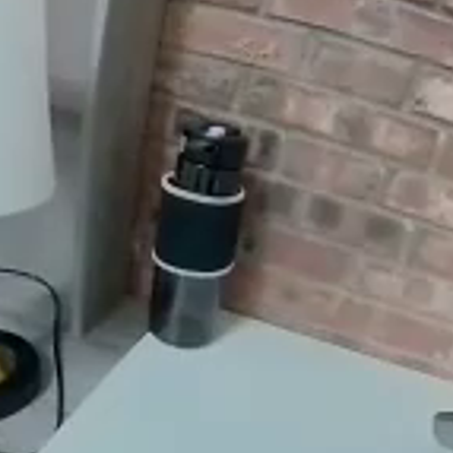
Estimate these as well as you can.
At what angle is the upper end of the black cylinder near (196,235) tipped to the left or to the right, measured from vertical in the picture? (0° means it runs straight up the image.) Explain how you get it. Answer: Ends: upper (219,122); lower (176,346)
Result: 11 deg to the right
